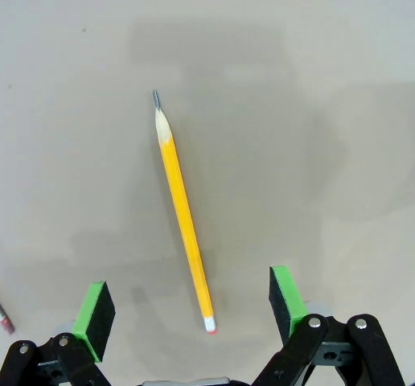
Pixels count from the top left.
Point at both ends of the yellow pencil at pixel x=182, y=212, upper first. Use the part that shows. x=154, y=90 and x=212, y=333
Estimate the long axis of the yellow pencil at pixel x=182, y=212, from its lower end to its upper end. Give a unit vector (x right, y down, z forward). x=-0.19, y=-0.93, z=-0.32
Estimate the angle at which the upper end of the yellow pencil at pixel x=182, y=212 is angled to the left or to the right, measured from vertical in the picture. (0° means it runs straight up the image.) 14° left
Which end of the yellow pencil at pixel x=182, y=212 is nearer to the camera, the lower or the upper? upper
